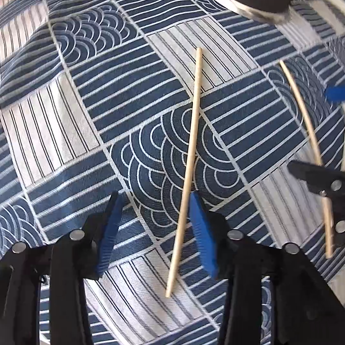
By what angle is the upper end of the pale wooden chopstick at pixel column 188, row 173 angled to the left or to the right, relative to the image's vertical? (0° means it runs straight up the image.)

7° right

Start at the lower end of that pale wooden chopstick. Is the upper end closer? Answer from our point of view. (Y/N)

N

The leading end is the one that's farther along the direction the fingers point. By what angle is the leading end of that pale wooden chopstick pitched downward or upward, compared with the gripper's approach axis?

62° up

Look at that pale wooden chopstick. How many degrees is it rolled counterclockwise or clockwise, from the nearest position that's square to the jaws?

10° CW

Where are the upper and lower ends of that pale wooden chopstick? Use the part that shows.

column 199, row 47 and column 167, row 297

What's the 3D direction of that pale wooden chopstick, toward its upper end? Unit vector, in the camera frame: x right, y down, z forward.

(0.14, -0.98, 0.11)

